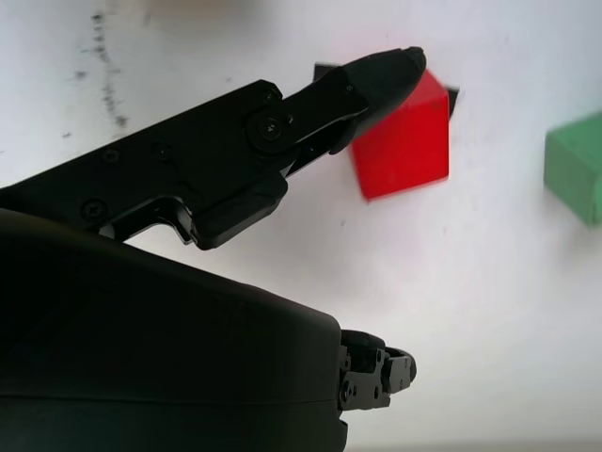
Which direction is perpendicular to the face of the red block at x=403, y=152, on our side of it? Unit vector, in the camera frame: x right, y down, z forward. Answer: (0.12, 0.67, -0.73)
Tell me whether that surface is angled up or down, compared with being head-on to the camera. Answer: Down
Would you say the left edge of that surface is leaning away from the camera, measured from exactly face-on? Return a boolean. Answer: False
